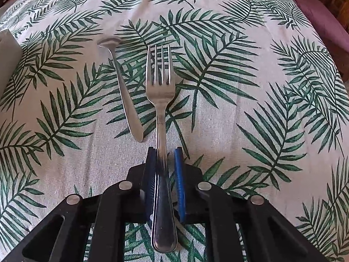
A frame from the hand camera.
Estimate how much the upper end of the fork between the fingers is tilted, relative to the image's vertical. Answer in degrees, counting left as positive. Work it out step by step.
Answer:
Ends: upper <160, 44>; lower <164, 252>
Result: 1
